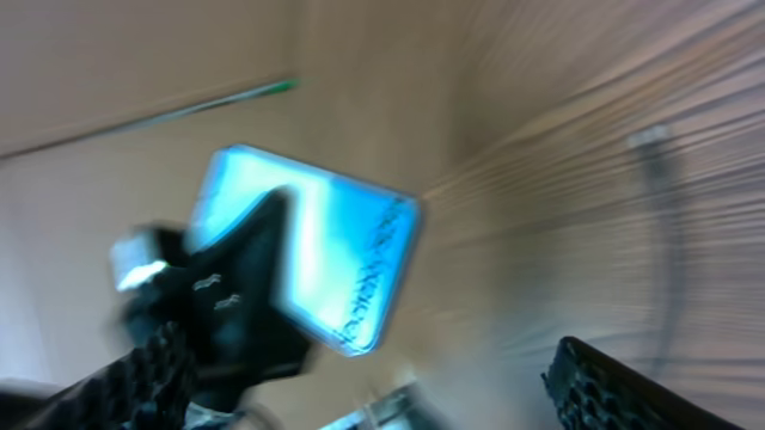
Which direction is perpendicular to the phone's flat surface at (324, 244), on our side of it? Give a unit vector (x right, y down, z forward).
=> (-0.50, -0.10, -0.86)
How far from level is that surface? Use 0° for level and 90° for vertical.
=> 50°.
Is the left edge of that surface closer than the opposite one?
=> No.
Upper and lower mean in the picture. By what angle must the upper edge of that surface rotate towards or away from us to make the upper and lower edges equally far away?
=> Turn it 3° towards us.
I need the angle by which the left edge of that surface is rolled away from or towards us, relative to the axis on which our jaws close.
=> 30° away from us.
